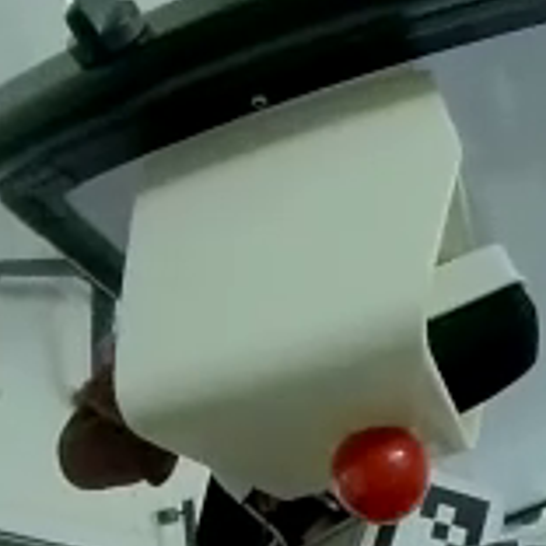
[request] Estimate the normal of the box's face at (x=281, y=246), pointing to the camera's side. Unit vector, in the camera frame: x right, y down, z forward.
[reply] x=-0.41, y=-0.48, z=-0.78
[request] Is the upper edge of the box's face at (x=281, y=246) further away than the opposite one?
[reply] Yep
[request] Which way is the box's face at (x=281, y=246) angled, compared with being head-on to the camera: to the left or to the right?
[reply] Left
